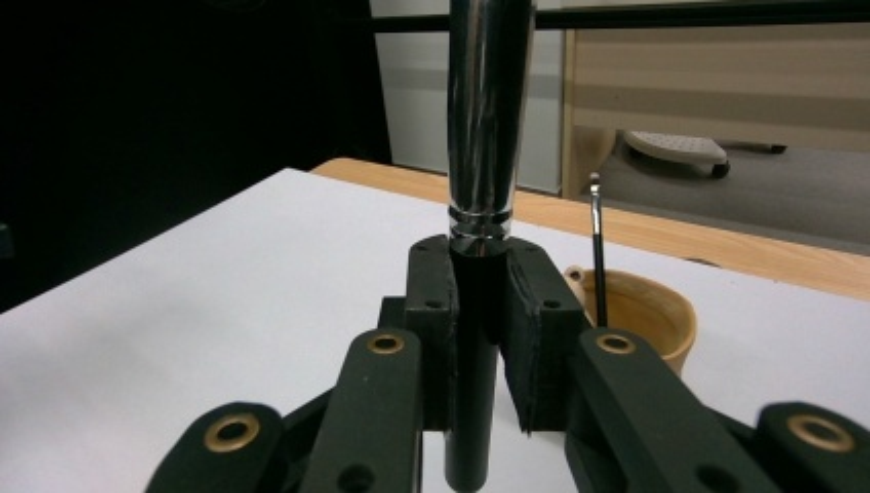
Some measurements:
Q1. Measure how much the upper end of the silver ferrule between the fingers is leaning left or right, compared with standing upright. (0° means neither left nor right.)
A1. 6° right

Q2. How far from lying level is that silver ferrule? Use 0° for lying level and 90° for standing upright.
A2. 84°

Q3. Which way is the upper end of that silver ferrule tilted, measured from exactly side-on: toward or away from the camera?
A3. Toward

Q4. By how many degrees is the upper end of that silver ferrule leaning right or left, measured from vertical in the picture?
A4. 2° right

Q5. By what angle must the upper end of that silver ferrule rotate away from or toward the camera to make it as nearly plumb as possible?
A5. Turn it 2° toward the camera

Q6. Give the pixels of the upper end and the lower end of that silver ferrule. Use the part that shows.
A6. (x=490, y=0) and (x=479, y=256)

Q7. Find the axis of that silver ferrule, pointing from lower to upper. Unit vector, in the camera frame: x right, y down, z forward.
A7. (-0.01, -0.85, -0.52)

